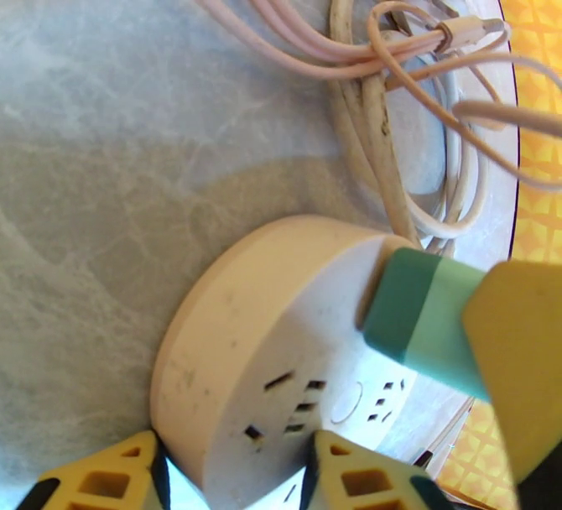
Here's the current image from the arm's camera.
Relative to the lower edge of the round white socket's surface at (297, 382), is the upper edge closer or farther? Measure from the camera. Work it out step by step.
Normal (right, down, forward): (0.63, 0.25, -0.73)
Result: closer
